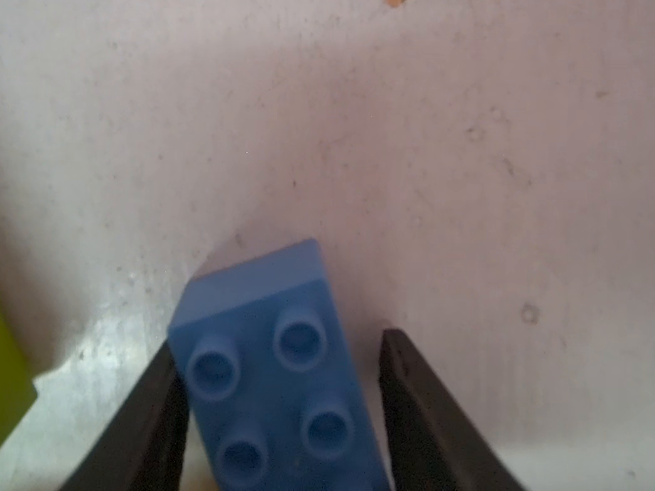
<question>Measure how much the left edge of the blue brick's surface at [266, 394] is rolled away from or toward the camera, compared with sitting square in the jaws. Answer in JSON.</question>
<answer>{"direction": "away", "degrees": 1}</answer>
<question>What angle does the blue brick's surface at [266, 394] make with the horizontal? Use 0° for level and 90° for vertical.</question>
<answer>2°</answer>
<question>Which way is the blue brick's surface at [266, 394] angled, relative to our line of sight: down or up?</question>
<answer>down</answer>
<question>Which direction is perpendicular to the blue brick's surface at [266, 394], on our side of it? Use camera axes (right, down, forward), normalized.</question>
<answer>[0.10, 0.33, -0.94]</answer>
